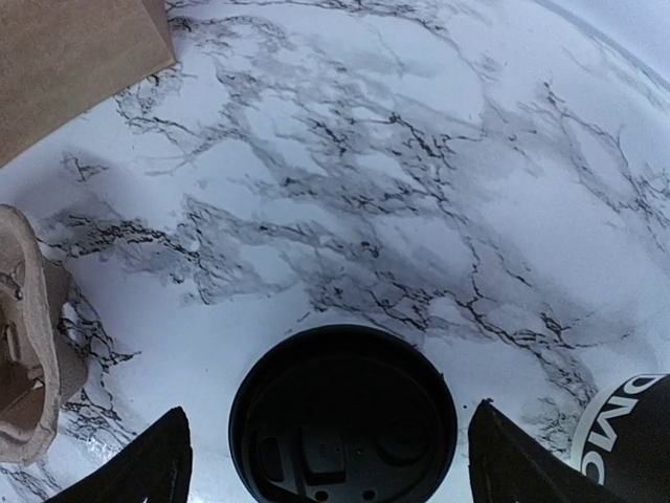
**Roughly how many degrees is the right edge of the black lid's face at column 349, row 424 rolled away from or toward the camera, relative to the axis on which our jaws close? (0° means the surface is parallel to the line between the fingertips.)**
2° toward

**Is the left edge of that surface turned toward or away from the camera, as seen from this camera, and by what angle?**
2° toward

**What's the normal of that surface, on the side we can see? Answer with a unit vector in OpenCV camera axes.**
x=-0.01, y=-0.16, z=-0.99

